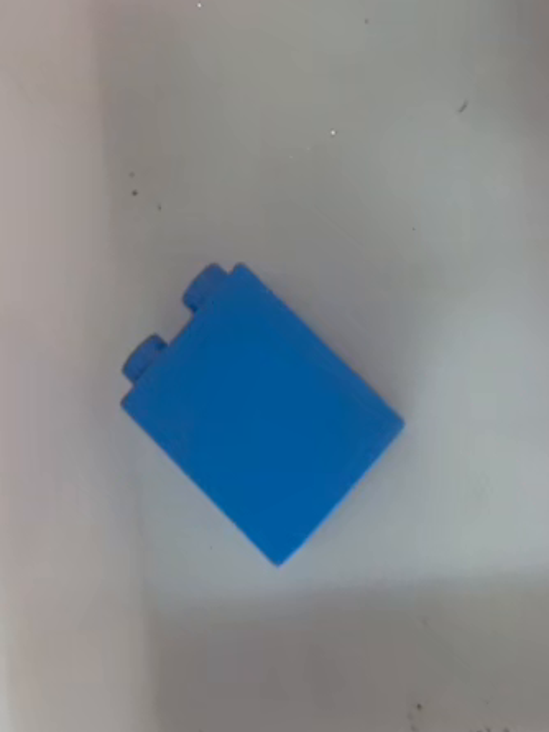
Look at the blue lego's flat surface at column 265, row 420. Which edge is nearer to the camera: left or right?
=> The right edge
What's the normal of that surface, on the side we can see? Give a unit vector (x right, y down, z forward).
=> x=-0.15, y=-0.05, z=-0.99
